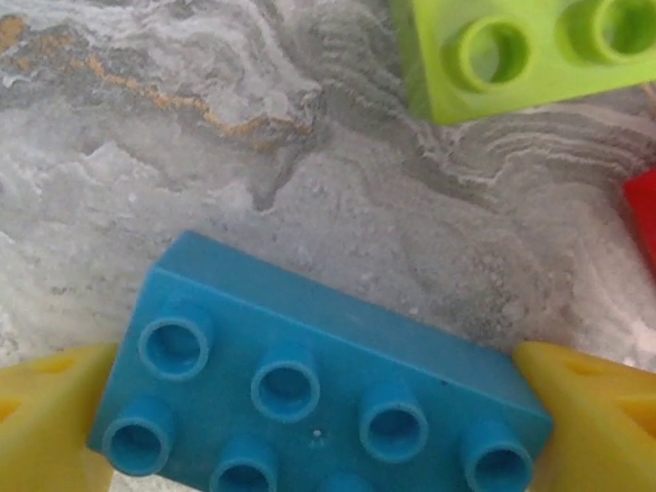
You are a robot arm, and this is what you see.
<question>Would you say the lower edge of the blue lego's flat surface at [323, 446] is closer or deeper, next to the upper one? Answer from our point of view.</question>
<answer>deeper</answer>
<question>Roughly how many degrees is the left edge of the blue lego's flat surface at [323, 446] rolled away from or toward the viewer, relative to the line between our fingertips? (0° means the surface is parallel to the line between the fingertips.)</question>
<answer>0 degrees</answer>
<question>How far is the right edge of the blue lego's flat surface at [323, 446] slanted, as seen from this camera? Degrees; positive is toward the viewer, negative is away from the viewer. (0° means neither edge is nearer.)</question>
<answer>-1</answer>
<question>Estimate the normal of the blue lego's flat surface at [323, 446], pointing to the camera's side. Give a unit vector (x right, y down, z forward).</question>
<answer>(0.02, 0.28, -0.96)</answer>
